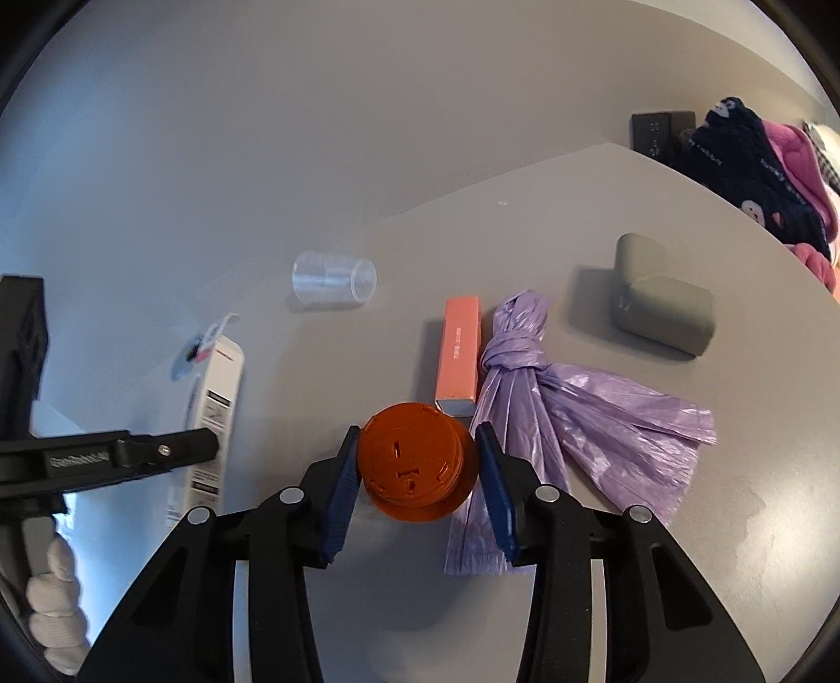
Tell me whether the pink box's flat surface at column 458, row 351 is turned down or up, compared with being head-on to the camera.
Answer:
up
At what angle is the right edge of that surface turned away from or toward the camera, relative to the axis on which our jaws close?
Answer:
toward the camera by 18 degrees
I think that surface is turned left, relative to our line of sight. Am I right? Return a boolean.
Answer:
true
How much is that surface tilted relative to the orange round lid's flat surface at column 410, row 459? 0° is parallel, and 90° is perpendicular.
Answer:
9 degrees
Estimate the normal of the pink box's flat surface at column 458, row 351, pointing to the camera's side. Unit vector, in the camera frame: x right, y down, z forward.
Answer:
(-0.31, -0.60, -0.74)
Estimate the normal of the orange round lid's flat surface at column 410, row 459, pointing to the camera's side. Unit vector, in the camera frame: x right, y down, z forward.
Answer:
(-0.17, -0.57, -0.81)
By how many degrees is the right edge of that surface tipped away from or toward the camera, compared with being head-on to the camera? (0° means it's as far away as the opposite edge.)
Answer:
toward the camera by 12 degrees
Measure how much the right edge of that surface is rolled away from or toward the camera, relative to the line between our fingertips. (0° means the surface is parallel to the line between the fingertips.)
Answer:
toward the camera by 9 degrees
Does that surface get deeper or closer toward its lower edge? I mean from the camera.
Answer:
closer
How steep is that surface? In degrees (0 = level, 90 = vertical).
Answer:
10 degrees
